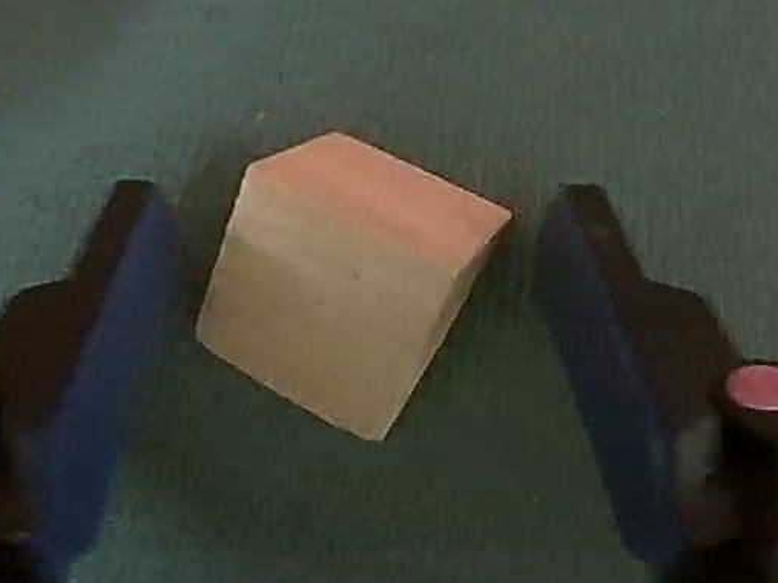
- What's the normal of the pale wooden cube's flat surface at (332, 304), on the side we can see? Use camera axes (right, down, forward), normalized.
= (-0.39, 0.37, -0.84)
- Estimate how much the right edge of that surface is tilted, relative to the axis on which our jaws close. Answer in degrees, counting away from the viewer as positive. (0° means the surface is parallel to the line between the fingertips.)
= -25
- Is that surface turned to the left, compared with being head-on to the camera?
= Yep.
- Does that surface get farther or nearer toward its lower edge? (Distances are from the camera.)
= Farther.
